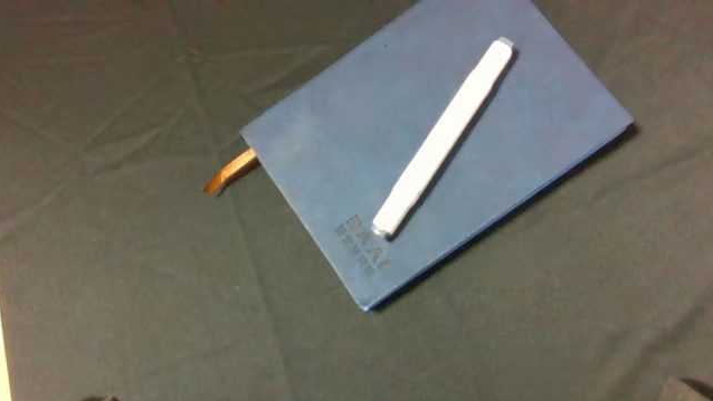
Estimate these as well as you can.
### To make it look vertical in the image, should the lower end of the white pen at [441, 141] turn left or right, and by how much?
Turn it 34° right

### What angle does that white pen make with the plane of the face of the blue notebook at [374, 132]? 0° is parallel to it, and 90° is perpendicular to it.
0°

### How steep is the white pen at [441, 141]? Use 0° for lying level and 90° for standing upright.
1°

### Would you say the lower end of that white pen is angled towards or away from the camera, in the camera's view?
Towards the camera

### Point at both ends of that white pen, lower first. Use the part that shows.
[378, 235] and [508, 40]

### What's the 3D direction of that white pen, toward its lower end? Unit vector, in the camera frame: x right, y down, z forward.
(-0.55, 0.82, -0.17)

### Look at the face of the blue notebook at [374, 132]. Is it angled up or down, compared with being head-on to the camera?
Up

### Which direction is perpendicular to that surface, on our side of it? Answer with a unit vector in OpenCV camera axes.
(-0.15, -0.29, -0.95)

